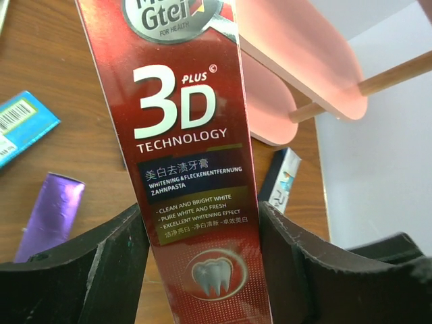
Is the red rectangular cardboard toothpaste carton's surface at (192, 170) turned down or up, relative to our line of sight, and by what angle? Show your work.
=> Normal (right, down, forward): x=0.06, y=0.31, z=-0.95
Result: Down by 20°.
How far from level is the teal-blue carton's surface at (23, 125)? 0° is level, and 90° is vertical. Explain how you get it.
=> Normal (right, down, forward): x=0.62, y=-0.20, z=-0.76
Up: x=0.59, y=-0.22, z=-0.78
Result: 2°.
